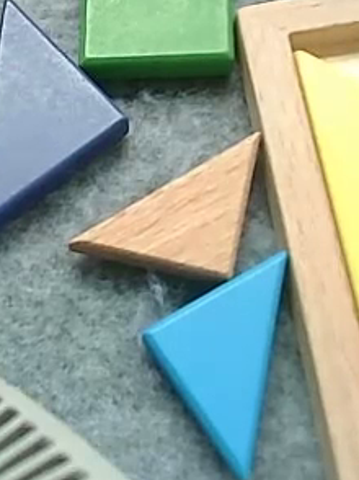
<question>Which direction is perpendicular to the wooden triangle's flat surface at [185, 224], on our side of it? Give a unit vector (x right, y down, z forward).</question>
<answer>(0.06, -0.32, -0.95)</answer>
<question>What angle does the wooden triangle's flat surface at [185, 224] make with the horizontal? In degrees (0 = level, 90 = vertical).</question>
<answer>0 deg</answer>
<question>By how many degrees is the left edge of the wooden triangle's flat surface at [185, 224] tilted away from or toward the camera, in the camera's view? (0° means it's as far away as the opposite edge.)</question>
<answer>Toward by 4 deg</answer>
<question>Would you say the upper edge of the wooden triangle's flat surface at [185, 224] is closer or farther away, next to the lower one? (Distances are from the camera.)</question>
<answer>Farther away</answer>
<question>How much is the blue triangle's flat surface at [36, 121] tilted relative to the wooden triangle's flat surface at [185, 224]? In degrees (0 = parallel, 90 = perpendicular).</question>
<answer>0 deg</answer>
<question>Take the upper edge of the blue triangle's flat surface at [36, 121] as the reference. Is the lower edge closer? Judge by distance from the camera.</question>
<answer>Yes</answer>
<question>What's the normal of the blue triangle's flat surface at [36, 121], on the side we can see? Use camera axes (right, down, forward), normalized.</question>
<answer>(0.07, -0.32, -0.95)</answer>
